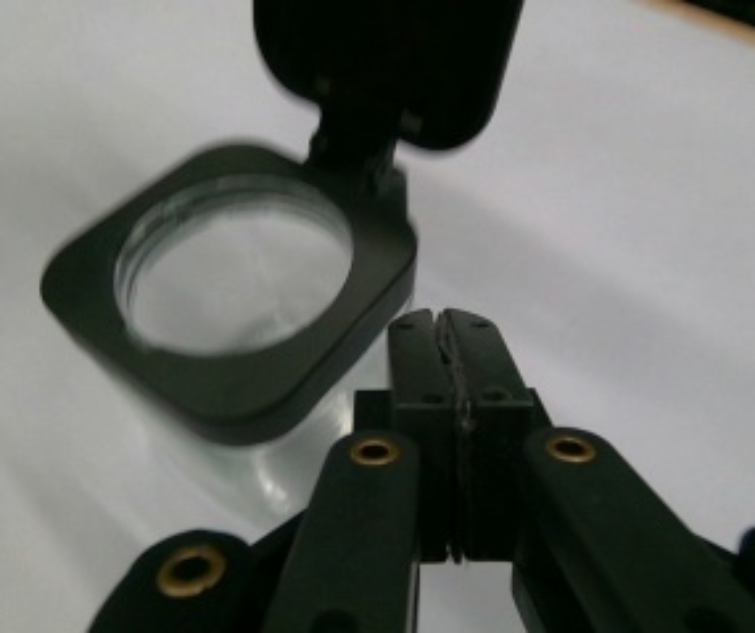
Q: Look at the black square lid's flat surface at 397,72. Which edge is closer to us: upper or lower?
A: the upper edge
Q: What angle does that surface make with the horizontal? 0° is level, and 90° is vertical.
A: 70°
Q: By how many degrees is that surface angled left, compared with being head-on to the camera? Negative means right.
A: 19
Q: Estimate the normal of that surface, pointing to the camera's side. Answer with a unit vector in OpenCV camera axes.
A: [-0.35, 0.51, -0.79]
